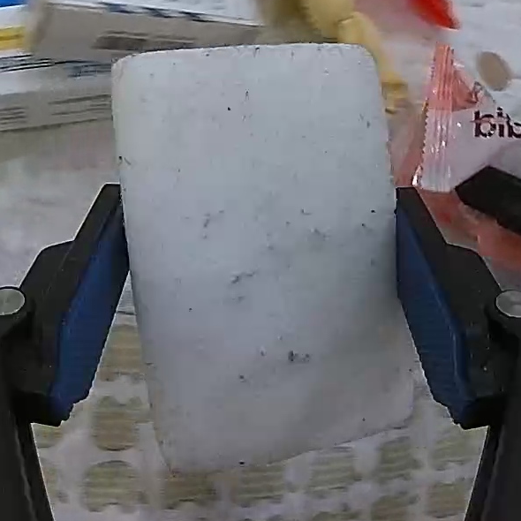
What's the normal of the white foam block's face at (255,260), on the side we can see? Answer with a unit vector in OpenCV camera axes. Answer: x=0.19, y=0.14, z=-0.97
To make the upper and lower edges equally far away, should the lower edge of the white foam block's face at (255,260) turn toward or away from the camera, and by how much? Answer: turn it 8° toward the camera
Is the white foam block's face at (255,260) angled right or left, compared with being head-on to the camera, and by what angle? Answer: 11° right
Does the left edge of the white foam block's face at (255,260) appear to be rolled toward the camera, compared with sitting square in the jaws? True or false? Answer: true
